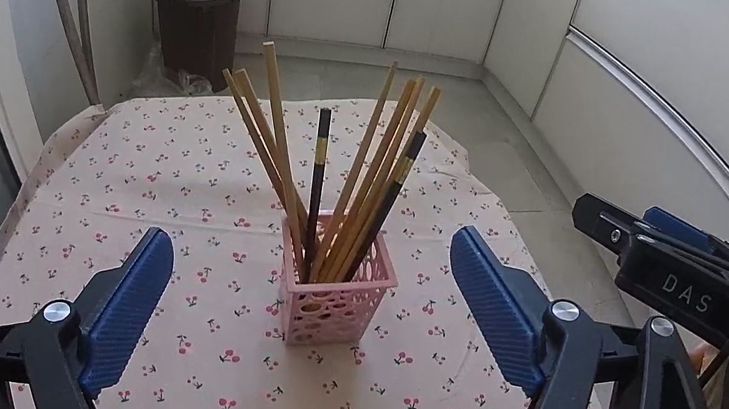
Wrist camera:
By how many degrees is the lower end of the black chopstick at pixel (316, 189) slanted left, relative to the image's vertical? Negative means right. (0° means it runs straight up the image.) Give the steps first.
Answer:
Ends: lower (306, 271); upper (326, 107)
Result: 7
